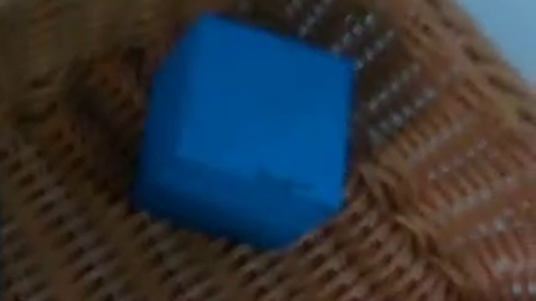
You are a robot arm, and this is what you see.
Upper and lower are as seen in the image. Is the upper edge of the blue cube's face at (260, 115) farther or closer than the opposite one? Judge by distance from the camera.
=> Farther.
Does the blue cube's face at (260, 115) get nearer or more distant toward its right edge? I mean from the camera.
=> More distant.
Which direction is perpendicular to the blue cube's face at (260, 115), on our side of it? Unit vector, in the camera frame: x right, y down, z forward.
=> (0.36, -0.32, -0.88)
